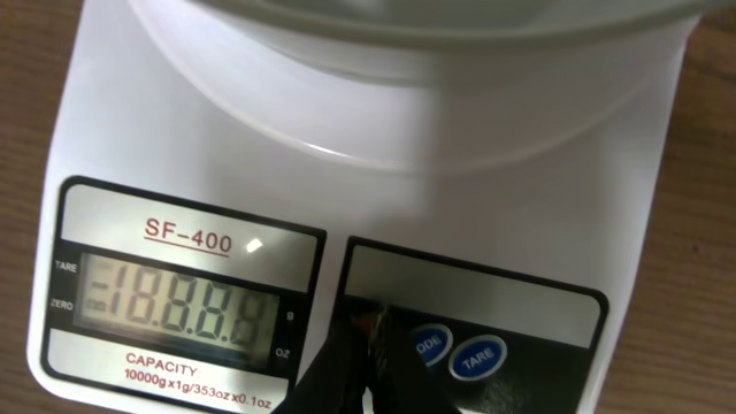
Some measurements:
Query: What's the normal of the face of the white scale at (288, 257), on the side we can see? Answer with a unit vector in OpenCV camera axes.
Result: (-0.03, 0.11, -0.99)
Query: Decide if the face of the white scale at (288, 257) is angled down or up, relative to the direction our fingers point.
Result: up
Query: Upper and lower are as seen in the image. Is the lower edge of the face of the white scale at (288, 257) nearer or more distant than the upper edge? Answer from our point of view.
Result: more distant
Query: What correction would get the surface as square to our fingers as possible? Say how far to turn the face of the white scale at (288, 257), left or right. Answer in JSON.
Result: {"turn": "right", "degrees": 1}
